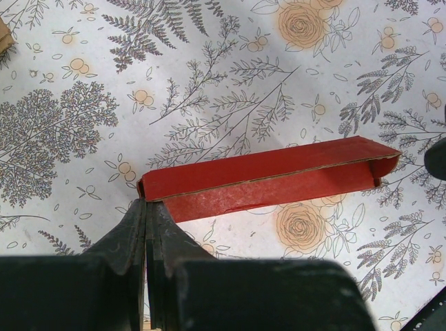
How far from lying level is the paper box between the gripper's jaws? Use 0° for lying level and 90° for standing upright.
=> 1°.
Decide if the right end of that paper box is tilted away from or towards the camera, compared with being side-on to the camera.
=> Away.
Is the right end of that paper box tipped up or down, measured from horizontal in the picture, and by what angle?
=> 10° up.
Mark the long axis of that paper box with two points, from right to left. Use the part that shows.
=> (401, 156) and (140, 202)
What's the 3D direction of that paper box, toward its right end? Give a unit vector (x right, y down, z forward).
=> (0.96, -0.16, 0.24)
